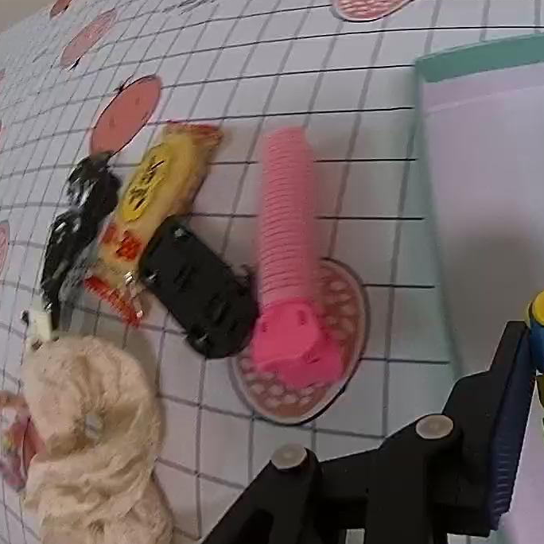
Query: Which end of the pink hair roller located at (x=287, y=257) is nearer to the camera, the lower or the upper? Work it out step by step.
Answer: Ends: lower (x=300, y=387); upper (x=288, y=126)
Axis, upper to lower (right, down, forward): [0.02, 0.89, -0.46]
Result: Lower
